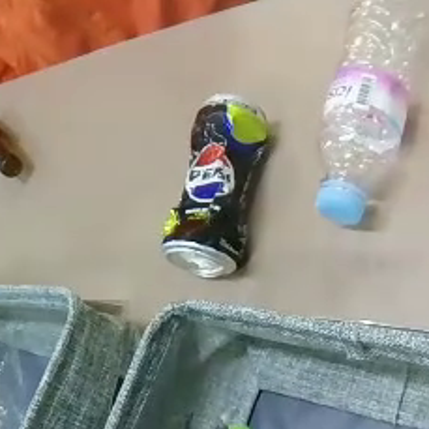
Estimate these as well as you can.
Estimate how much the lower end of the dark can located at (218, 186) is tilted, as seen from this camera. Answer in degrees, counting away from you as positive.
-24
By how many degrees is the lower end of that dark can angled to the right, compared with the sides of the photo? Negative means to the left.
-15
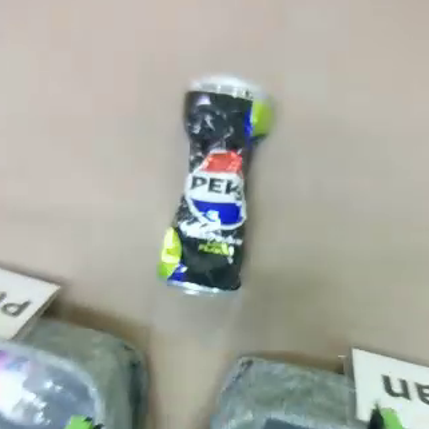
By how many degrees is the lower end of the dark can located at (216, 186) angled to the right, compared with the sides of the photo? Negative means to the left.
-9
